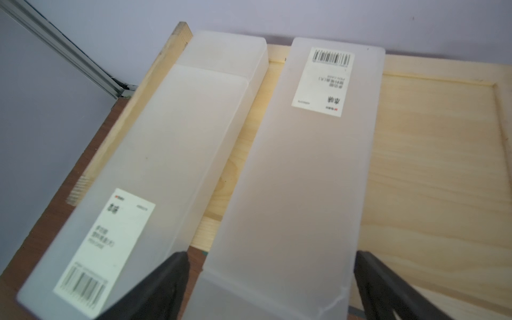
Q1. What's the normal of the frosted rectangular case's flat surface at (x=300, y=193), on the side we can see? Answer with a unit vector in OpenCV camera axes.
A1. x=-0.14, y=-0.43, z=-0.89

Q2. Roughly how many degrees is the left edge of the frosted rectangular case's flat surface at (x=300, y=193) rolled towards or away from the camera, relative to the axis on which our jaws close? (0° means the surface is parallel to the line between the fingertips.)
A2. 6° away

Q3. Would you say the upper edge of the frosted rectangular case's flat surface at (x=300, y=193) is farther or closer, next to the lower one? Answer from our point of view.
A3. Farther

